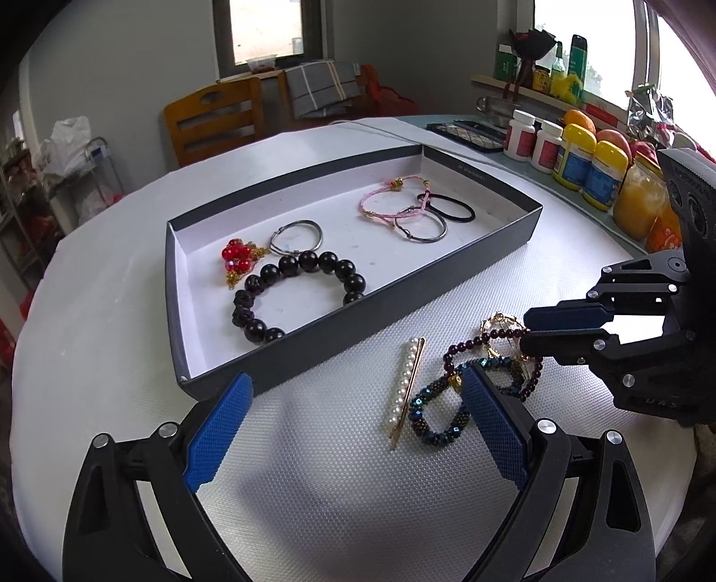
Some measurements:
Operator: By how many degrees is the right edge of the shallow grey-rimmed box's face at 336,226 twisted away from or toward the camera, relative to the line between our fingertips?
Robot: 2° toward the camera
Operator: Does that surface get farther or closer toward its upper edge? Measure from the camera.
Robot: Farther
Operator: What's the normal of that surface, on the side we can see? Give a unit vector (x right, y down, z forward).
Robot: [-0.02, -0.67, -0.74]
